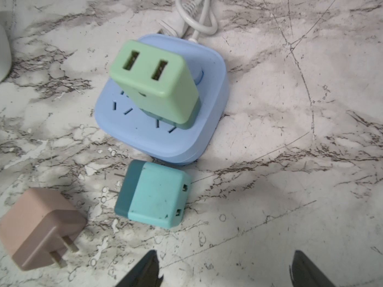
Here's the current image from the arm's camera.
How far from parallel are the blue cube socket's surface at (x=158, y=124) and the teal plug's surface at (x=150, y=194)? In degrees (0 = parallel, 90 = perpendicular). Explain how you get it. Normal (right, down, forward): (-0.26, -0.32, -0.91)
Other normal: (-0.26, -0.32, -0.91)
Result: 0°
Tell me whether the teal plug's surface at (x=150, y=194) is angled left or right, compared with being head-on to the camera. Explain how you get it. Normal (right, down, forward): (-0.26, -0.32, -0.91)
Result: left
